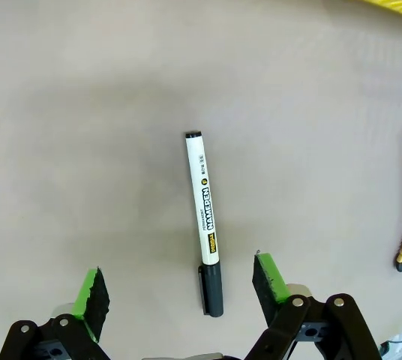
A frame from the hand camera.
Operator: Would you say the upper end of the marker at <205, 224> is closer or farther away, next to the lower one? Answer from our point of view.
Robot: Closer.
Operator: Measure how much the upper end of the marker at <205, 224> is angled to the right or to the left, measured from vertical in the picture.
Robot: 6 degrees to the left.
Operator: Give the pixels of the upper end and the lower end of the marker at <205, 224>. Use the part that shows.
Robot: <193, 131> and <214, 317>
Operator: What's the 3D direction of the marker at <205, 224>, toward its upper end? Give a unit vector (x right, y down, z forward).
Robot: [-0.12, -0.97, -0.22]
